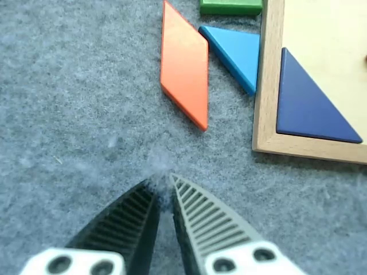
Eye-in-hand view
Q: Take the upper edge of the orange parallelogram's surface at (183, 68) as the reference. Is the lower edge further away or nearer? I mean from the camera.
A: Nearer
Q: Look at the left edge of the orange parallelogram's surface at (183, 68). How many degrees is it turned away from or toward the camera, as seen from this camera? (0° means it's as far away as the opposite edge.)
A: Toward the camera by 2 deg
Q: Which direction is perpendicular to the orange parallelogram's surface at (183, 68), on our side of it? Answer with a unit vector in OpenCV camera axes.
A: [0.04, -0.15, -0.99]
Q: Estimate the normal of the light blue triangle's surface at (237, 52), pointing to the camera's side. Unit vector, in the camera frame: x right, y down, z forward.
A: [0.06, -0.16, -0.99]
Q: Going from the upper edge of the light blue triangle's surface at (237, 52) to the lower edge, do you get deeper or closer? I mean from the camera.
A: Closer
